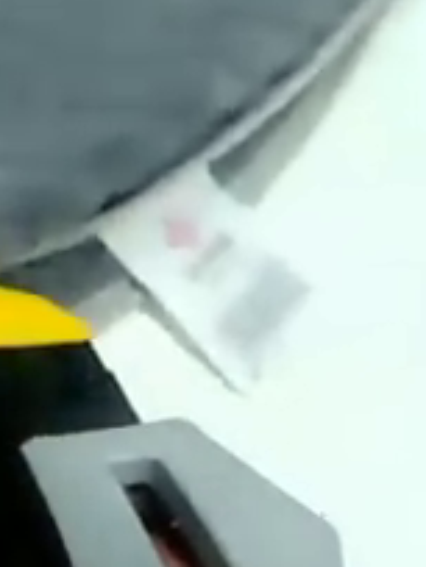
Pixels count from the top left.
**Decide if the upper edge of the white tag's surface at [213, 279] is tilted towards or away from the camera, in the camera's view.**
Away.

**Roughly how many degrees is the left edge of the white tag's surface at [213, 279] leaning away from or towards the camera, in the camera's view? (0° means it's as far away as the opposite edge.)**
8° towards.

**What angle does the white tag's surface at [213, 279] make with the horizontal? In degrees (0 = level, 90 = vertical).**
2°.

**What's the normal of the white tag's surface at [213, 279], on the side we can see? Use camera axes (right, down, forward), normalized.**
(0.12, -0.43, -0.89)

